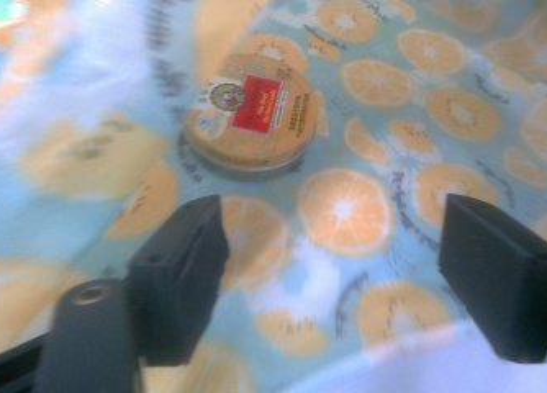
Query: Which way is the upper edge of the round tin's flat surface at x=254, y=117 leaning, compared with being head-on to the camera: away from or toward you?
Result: away from me
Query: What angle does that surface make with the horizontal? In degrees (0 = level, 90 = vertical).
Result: 3 deg
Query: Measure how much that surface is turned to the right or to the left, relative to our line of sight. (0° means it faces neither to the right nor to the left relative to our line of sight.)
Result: to the right by 3 deg
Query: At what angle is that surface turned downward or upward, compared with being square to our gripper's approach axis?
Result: upward by 43 deg
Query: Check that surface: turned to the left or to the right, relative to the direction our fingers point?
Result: to the right
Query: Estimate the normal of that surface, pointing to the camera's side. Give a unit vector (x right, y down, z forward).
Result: x=0.08, y=-0.42, z=-0.90
